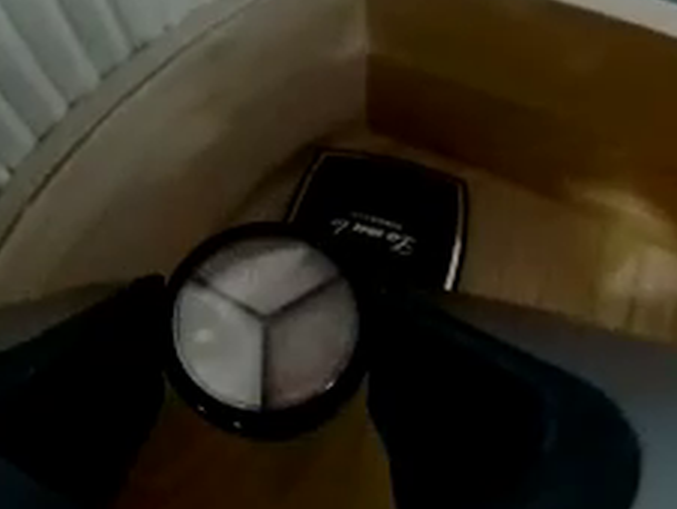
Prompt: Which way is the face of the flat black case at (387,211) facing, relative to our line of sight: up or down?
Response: Up.

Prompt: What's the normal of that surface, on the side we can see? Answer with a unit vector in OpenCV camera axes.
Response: (0.04, -0.28, -0.96)

